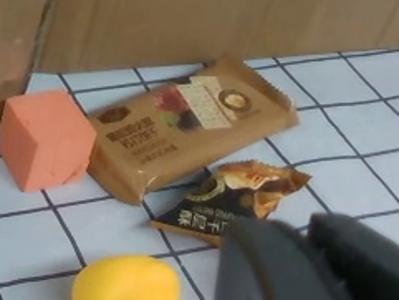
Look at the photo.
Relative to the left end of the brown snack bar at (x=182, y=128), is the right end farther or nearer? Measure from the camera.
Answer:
farther
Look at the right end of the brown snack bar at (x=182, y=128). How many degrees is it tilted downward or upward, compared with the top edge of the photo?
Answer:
27 degrees up
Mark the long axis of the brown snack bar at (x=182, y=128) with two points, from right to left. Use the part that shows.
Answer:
(x=278, y=80) and (x=91, y=174)
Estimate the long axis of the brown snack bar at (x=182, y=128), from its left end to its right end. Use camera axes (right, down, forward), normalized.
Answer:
[0.64, -0.36, 0.68]
